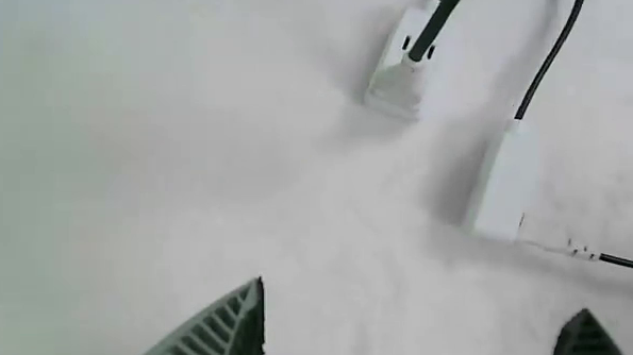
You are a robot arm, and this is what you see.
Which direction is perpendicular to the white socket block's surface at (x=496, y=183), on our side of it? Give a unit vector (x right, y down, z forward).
[-0.15, -0.08, -0.98]
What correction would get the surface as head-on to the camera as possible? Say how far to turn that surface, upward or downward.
Turn it downward by 4 deg.
